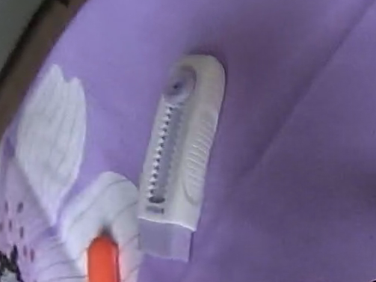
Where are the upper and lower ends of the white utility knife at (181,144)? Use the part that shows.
(206,54) and (164,236)

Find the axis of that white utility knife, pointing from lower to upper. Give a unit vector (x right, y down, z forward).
(0.26, -0.93, 0.27)

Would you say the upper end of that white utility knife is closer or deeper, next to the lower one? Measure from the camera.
deeper

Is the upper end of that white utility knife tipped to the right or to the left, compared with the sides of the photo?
right

